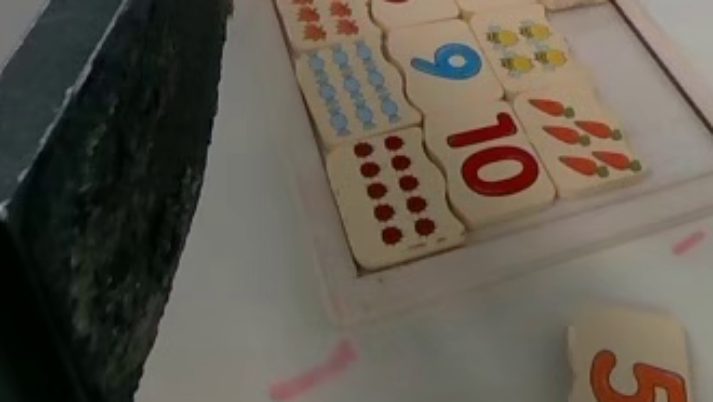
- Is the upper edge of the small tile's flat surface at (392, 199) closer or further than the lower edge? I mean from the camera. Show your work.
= Normal (right, down, forward): [0.02, -0.58, -0.81]
Result: further
